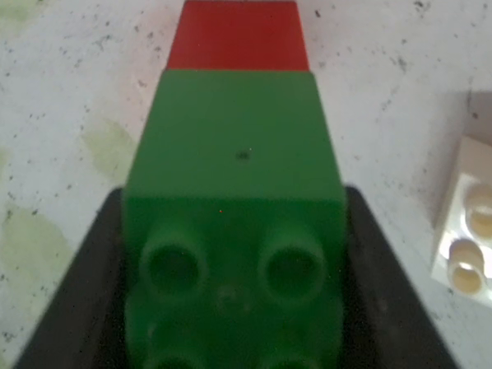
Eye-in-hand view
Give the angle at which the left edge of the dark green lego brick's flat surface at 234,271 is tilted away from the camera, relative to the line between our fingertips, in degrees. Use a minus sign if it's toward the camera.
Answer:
-1
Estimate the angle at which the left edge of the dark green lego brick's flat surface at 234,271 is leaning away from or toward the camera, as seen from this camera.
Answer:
toward by 1 degree
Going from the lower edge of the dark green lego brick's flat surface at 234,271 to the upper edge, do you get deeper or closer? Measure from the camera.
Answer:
closer
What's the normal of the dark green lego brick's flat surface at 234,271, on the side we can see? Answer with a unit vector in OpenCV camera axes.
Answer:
[0.03, 0.44, -0.90]
